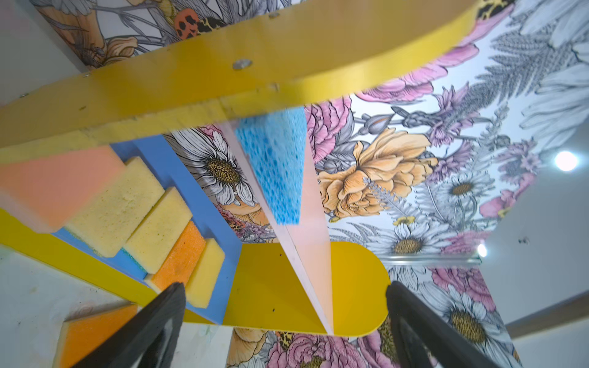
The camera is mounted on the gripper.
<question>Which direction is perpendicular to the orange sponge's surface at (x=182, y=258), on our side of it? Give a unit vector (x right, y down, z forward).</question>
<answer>x=0.97, y=-0.09, z=-0.24</answer>
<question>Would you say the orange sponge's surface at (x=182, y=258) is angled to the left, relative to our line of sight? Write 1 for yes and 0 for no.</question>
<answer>0</answer>
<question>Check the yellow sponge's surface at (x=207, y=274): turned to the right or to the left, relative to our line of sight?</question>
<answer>Right</answer>
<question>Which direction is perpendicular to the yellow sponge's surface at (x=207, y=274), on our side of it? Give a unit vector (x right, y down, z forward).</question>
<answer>x=0.97, y=-0.08, z=-0.24</answer>
